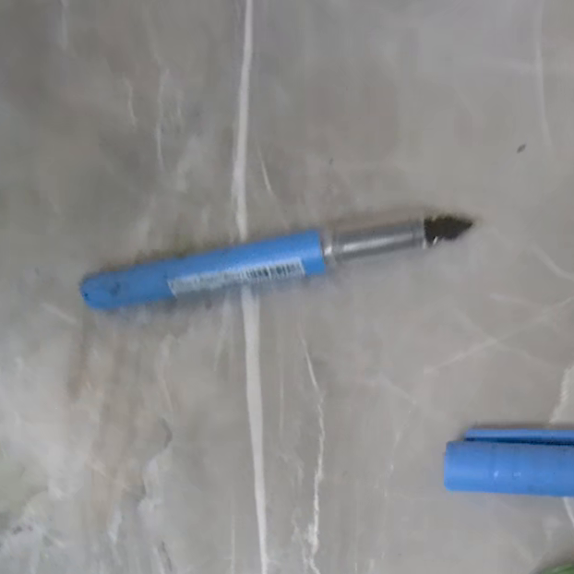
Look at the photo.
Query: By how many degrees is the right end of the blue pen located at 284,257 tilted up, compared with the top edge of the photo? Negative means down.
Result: 10
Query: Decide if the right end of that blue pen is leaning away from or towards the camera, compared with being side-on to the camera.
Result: Towards
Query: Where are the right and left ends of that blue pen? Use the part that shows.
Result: 471,223 and 82,294
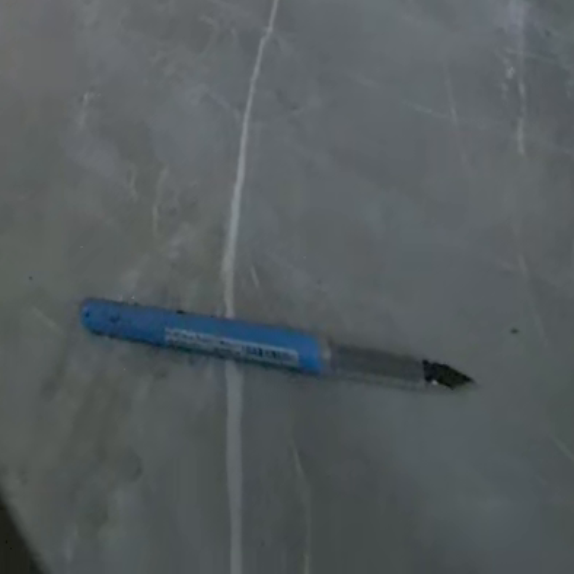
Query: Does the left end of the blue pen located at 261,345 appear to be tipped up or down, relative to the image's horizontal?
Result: Up
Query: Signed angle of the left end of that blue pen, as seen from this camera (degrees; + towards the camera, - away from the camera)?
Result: 0
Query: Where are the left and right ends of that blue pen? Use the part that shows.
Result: 80,312 and 471,382
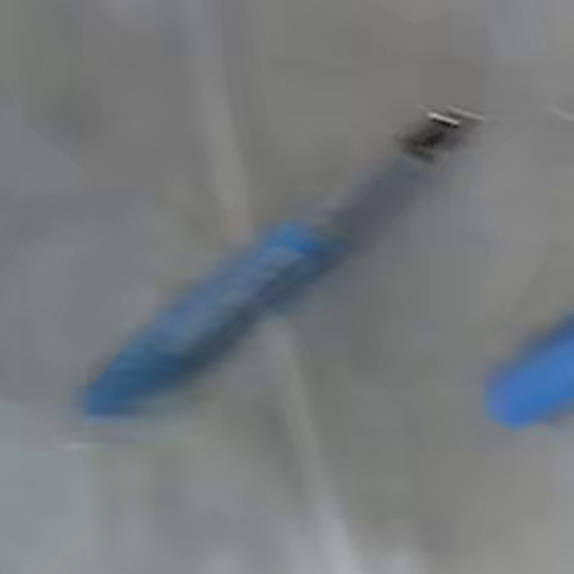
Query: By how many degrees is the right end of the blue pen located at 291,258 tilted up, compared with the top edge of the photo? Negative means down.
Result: 37
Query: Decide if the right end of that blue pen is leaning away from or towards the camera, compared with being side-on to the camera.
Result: Towards
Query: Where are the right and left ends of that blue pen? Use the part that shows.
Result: 472,121 and 87,413
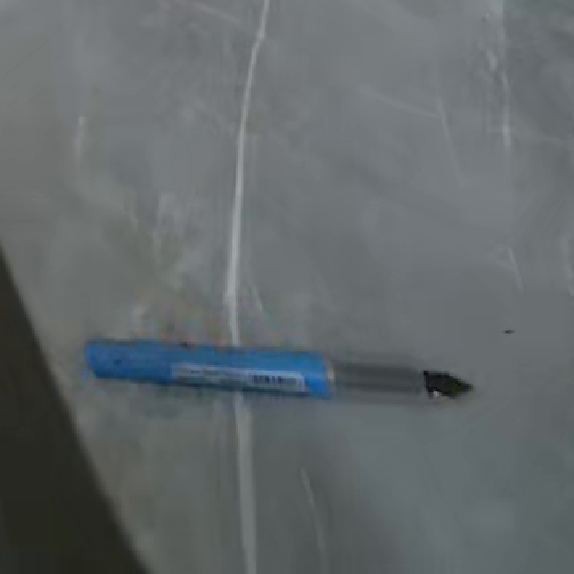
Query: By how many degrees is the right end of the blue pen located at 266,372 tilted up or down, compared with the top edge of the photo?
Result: 4 deg down
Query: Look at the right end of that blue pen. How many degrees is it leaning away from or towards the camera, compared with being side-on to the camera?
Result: 0 deg
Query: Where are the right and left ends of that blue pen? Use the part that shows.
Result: 471,386 and 81,359
